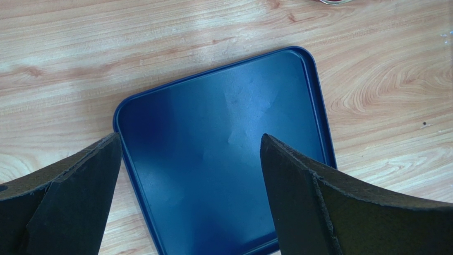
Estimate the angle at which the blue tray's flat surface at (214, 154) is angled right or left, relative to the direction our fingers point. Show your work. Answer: Normal (right, down, forward): (0.31, 0.20, -0.93)
Fingers: (-0.07, -0.81, 0.58)
Result: Right by 15°.
